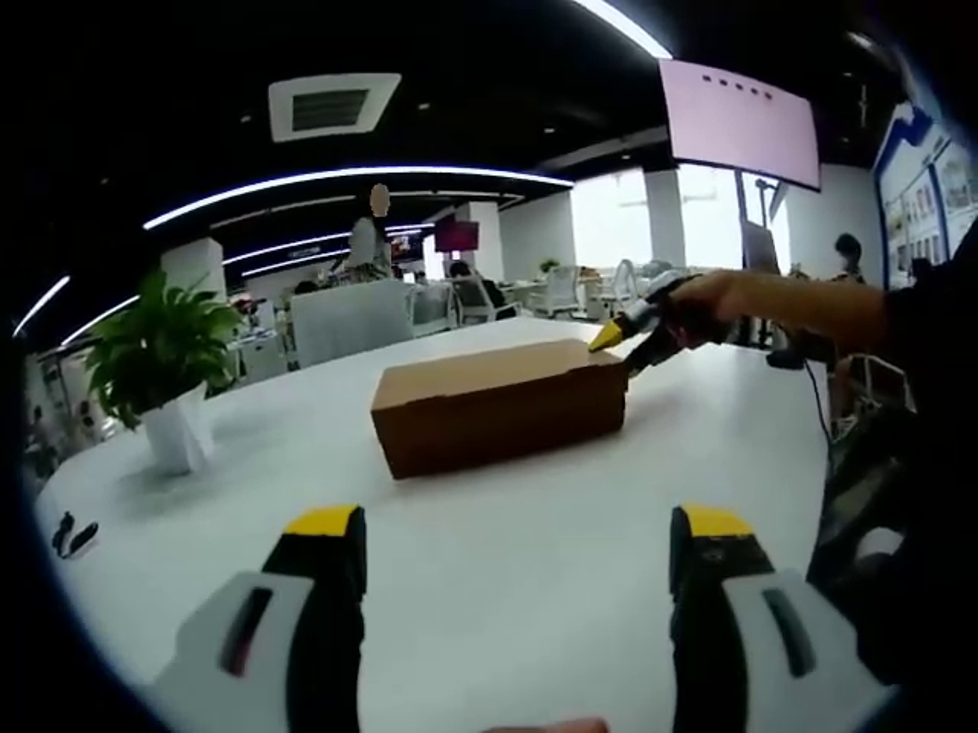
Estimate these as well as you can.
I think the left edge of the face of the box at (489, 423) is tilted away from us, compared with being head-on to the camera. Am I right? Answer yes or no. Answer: no
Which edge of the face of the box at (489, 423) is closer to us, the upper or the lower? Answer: upper
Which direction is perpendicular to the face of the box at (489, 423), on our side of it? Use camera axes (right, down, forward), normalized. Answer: (0.19, 0.27, -0.94)
